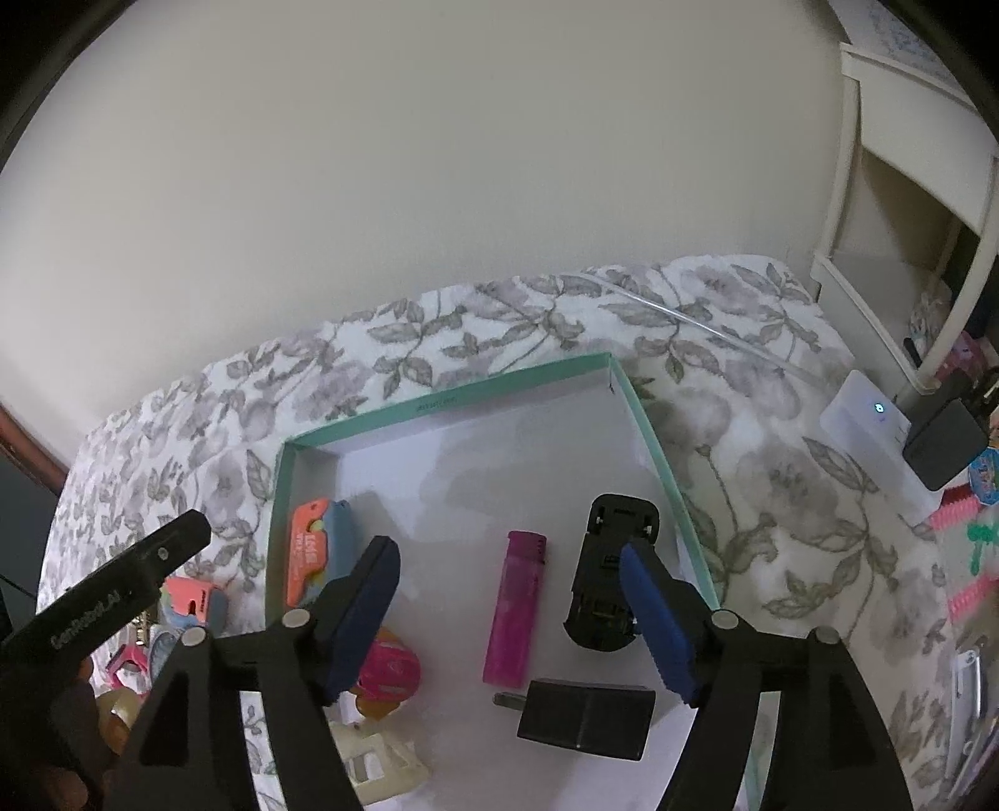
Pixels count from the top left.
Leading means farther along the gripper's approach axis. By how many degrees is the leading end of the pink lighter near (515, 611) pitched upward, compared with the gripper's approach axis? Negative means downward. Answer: 46
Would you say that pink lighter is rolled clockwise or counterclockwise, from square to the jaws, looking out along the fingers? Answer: CW.
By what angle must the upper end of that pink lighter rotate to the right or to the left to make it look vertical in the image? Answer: Turn it left by 11°.
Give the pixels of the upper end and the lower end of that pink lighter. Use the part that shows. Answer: (530, 531) and (499, 689)
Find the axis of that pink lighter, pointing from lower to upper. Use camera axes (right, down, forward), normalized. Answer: x=0.20, y=-0.81, z=0.55
